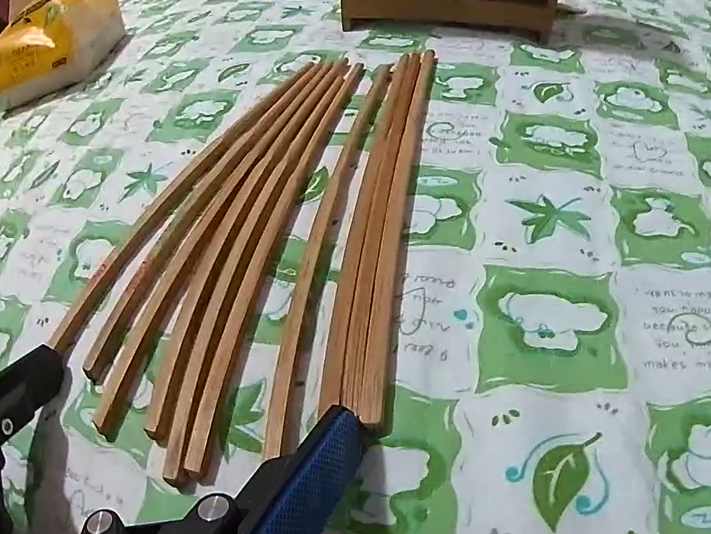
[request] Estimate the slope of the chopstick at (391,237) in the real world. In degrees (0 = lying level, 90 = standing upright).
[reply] 0°
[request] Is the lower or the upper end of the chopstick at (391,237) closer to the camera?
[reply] the lower end
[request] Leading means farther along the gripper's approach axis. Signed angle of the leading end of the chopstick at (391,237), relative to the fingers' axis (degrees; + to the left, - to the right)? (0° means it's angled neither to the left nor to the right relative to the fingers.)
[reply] 8
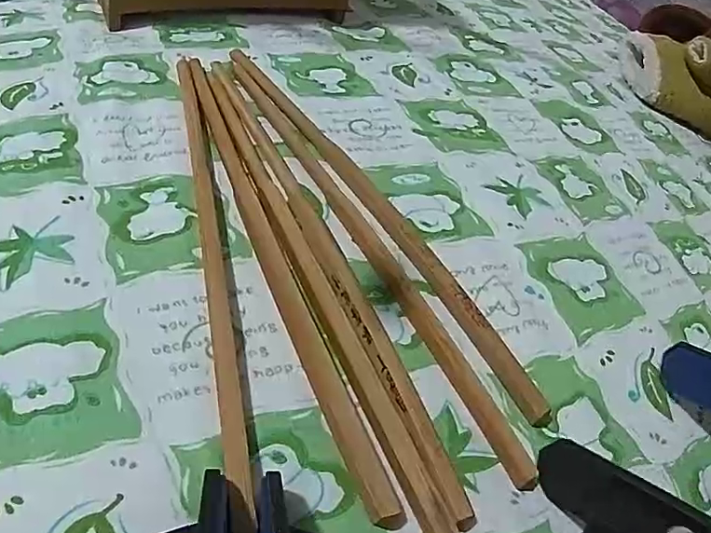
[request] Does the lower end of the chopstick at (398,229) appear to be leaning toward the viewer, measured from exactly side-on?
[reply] yes
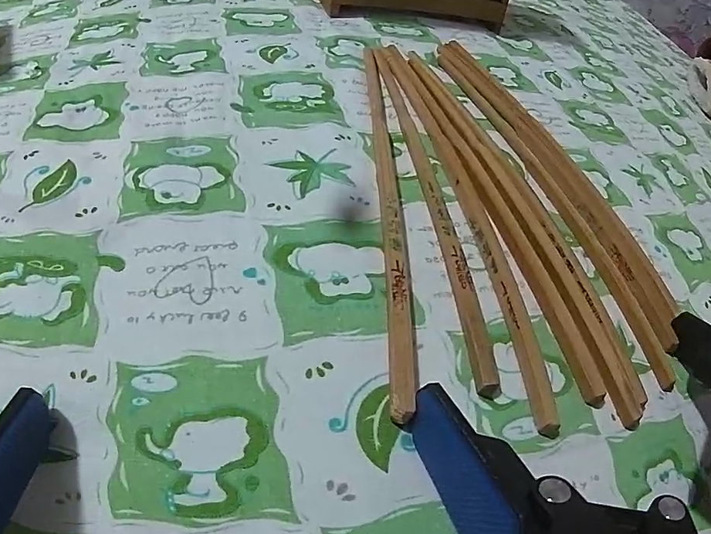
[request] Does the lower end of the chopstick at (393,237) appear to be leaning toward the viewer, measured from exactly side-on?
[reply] yes
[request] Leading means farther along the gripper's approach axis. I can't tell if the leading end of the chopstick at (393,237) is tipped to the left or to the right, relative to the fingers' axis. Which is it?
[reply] to the right
